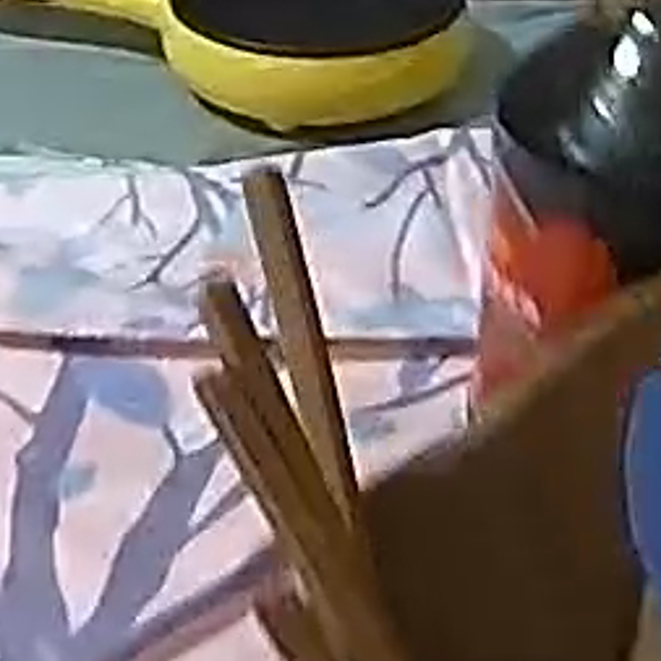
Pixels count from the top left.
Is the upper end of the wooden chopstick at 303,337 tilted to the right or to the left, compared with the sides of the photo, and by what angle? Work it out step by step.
Ends: upper 260,164; lower 344,511
Result: to the left by 14°
